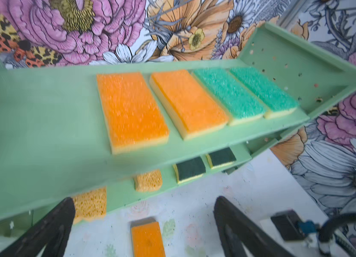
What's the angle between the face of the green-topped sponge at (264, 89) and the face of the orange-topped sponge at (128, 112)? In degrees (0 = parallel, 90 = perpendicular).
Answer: 1 deg
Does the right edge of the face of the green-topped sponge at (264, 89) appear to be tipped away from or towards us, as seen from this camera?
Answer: away
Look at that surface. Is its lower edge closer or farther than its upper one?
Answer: closer
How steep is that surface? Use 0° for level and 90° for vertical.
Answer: 1 deg
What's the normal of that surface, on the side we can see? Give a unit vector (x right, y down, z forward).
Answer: [0.31, -0.61, -0.73]
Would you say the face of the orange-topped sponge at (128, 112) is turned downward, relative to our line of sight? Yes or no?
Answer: no
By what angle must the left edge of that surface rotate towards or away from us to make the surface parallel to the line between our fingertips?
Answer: turn it 8 deg away from us
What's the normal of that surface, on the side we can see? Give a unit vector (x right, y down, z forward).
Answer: [0.32, -0.59, -0.74]
